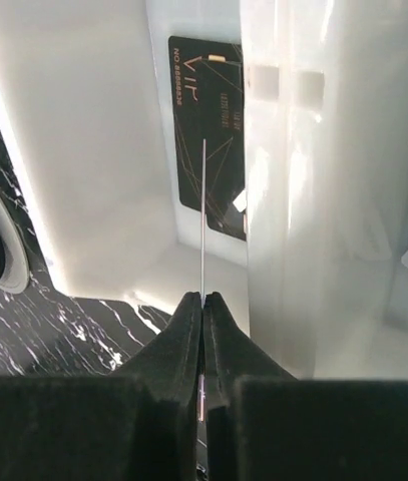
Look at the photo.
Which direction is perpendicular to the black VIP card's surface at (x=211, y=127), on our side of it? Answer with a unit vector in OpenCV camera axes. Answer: x=-0.60, y=0.48, z=-0.63
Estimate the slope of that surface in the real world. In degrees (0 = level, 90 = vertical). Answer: 0°
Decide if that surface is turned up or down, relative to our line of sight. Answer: down
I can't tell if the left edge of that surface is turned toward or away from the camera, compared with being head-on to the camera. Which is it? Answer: away from the camera
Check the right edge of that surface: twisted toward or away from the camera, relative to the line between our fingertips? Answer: toward the camera
